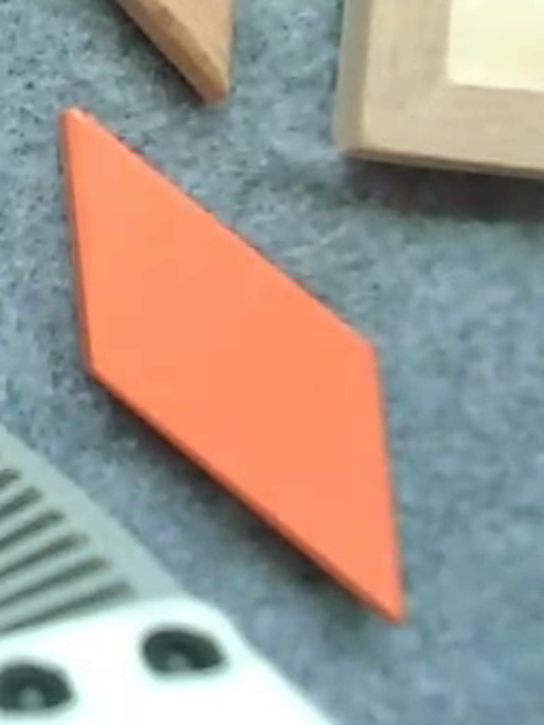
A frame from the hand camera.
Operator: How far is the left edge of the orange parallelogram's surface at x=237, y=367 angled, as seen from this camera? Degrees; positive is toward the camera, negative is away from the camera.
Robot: 18
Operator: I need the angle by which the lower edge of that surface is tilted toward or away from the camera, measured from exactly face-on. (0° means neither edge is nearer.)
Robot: Away from the camera by 5 degrees
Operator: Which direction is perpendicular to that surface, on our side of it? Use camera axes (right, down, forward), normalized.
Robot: (0.34, 0.08, -0.94)
